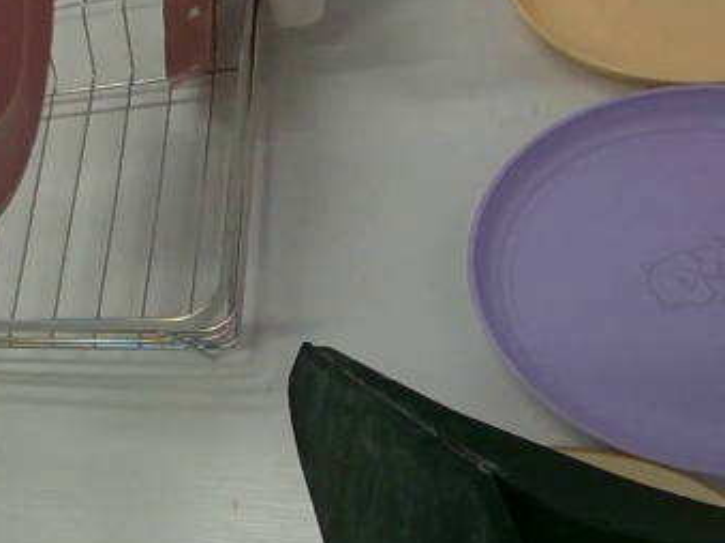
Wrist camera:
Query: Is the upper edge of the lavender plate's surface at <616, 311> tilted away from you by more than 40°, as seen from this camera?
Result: nope
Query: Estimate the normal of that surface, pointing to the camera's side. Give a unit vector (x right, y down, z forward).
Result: [-0.10, -0.41, -0.91]
